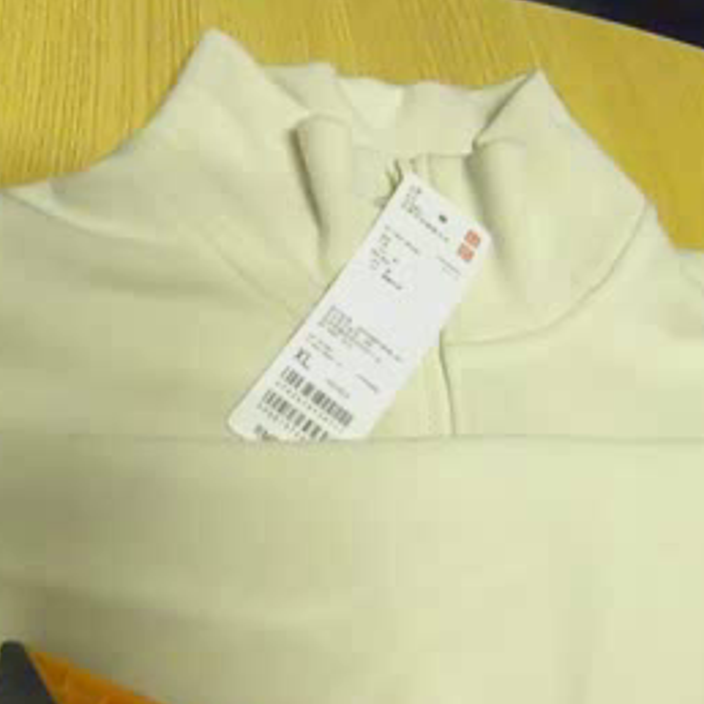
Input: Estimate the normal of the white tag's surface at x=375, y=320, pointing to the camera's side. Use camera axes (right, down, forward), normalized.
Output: [0.33, -0.28, -0.90]
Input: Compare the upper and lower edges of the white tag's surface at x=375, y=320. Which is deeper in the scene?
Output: the upper edge
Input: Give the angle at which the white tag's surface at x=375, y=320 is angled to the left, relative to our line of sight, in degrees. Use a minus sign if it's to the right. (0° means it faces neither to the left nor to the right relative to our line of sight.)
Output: -22
